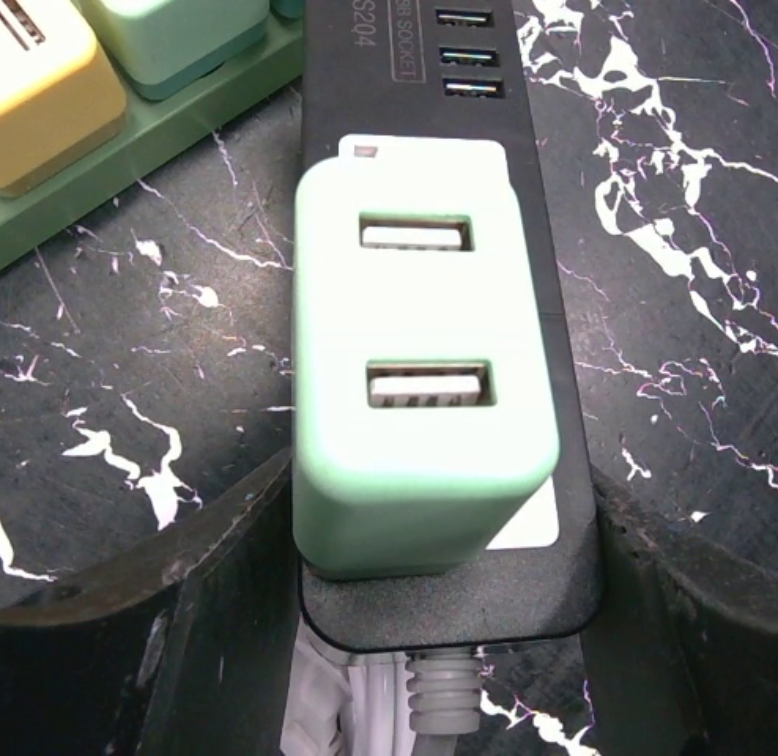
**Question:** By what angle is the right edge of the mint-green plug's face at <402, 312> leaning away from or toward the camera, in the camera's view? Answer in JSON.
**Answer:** {"direction": "away", "degrees": 8}

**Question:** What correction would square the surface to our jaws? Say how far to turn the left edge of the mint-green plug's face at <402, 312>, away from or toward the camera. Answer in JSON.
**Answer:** {"turn": "away", "degrees": 10}

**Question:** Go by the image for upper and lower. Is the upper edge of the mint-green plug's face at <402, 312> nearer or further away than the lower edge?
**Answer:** further away

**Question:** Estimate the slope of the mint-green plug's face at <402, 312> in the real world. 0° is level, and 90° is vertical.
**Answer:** 22°

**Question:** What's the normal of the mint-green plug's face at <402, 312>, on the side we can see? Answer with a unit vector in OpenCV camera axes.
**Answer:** (0.10, -0.37, -0.92)

